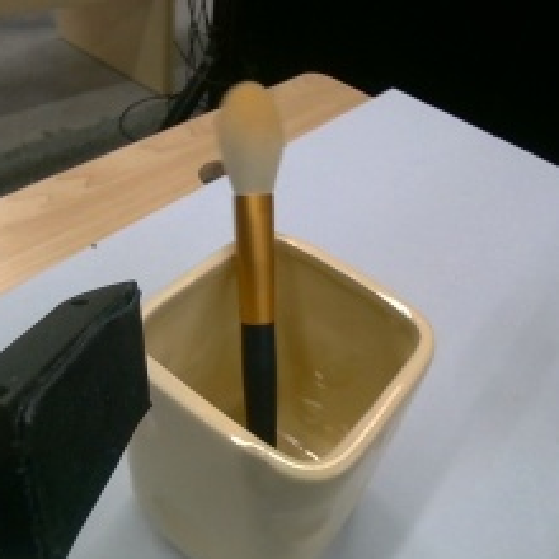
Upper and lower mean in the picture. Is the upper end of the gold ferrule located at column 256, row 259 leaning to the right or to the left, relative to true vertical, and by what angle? 9° left.
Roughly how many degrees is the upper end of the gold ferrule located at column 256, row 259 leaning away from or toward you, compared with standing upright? 32° away.
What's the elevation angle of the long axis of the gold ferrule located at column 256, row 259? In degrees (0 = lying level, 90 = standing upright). 57°.
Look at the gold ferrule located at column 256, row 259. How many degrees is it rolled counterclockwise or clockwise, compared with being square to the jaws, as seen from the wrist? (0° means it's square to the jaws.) 2° CW.
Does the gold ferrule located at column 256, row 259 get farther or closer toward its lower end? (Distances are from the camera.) Farther.
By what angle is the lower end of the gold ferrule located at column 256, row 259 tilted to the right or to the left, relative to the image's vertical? 0°.
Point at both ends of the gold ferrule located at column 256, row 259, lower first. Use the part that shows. column 256, row 324 and column 256, row 194
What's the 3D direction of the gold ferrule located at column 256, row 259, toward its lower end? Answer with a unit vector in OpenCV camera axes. (-0.01, 0.98, 0.19)
